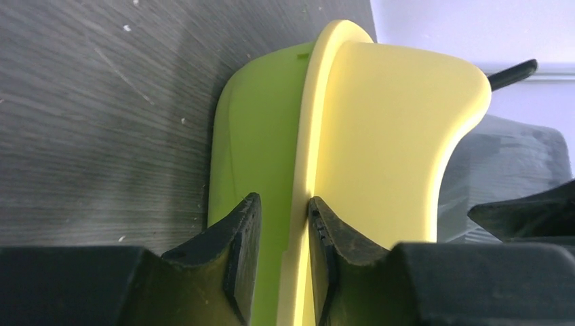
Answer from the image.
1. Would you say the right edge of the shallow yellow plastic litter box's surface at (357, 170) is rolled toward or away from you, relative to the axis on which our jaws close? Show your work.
Normal (right, down, forward): [-0.16, -0.10, -0.98]
Line between the fingertips: [1.00, 0.00, 0.00]
Result: toward me
